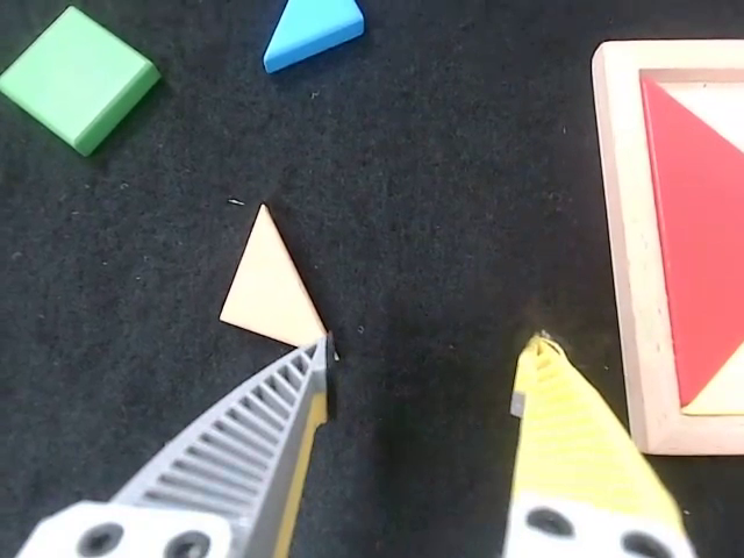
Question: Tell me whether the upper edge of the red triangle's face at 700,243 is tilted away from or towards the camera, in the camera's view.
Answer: Away.

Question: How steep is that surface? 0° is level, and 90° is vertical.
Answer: 1°.

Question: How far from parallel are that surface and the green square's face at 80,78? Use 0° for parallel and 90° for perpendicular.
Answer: 1°.

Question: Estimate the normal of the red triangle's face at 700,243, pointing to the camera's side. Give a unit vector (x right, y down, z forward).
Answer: x=-0.01, y=-0.18, z=-0.98

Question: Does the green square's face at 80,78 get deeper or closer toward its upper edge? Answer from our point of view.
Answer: Deeper.

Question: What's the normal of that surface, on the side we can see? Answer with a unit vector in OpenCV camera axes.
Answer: x=0.01, y=-0.18, z=-0.98

